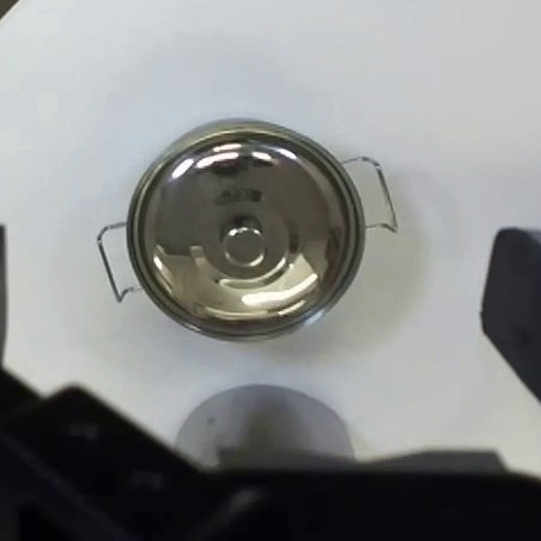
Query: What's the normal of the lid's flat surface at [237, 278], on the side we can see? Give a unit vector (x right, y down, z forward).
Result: x=0.11, y=0.39, z=-0.92
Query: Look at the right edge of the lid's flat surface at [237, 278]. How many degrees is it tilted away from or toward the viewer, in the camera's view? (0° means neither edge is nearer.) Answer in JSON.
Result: {"direction": "away", "degrees": 5}
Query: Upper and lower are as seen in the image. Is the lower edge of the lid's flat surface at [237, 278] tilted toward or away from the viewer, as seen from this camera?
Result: Away.
